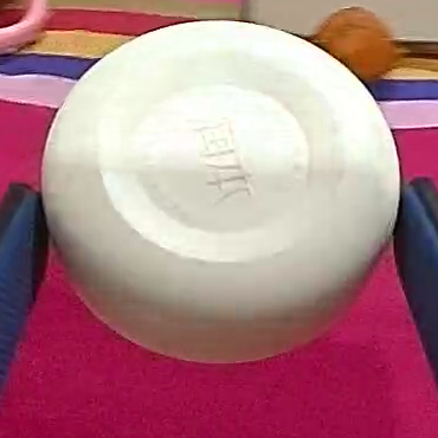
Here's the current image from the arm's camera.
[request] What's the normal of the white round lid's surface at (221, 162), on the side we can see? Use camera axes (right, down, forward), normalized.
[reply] x=0.09, y=-0.43, z=-0.90
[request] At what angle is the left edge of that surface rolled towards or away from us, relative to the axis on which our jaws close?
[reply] 4° towards us
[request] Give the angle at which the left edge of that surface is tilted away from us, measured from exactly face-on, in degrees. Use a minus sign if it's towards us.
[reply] -6
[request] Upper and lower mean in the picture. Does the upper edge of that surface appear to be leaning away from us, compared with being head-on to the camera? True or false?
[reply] True
